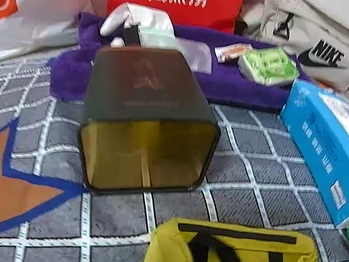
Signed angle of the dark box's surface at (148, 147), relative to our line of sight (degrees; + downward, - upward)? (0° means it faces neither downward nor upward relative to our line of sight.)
44
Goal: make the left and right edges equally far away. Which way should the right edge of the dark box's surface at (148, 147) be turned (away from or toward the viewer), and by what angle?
Turn it toward the viewer by 6°.
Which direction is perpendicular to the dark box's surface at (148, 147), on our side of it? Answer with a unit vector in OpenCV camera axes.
(0.14, 0.64, -0.76)
